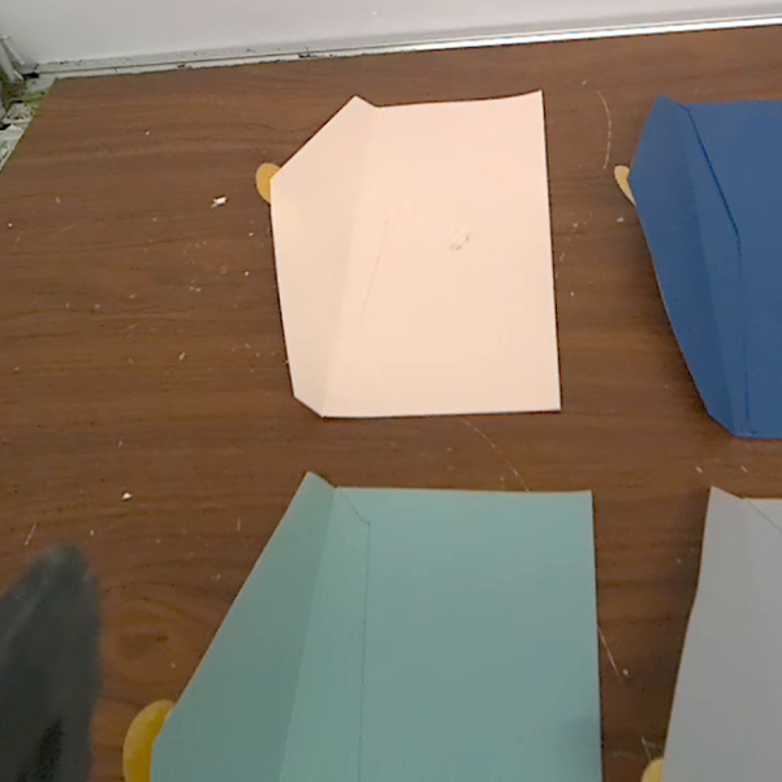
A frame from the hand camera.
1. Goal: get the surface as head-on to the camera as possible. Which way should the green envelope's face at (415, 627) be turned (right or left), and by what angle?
Turn it 9 degrees right
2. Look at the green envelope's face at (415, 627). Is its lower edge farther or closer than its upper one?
Closer
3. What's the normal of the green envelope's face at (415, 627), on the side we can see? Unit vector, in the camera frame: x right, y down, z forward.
x=-0.16, y=-0.60, z=-0.78
